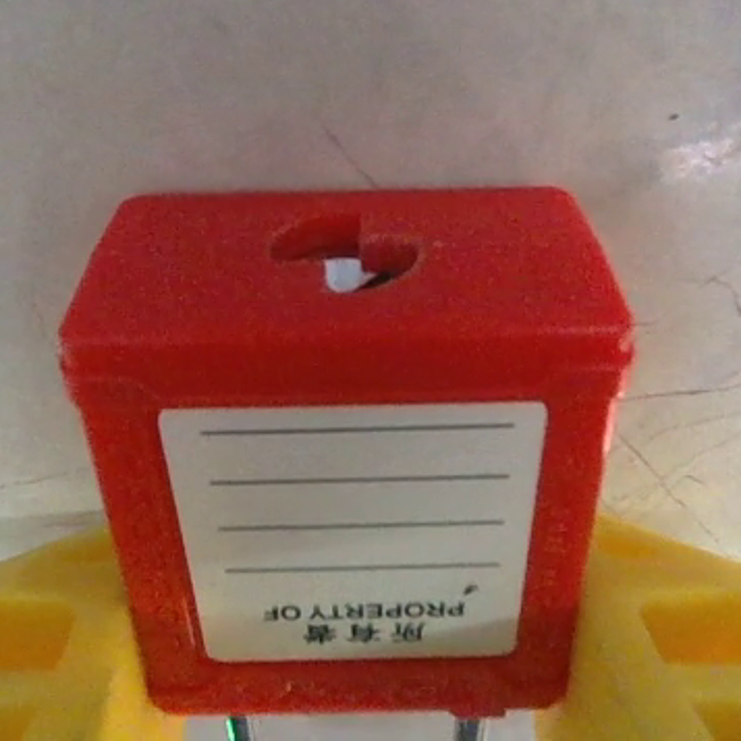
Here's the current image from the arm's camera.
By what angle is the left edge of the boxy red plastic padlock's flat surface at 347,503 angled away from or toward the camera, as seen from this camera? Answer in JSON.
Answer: {"direction": "toward", "degrees": 1}
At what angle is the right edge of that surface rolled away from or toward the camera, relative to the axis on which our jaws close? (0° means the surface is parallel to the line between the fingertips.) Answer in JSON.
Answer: {"direction": "away", "degrees": 1}
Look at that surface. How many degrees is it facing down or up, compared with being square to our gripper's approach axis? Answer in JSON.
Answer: {"direction": "down", "degrees": 4}
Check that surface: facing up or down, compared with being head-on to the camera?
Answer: Down
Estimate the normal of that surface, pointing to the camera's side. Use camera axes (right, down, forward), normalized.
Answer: [0.04, 0.62, -0.78]
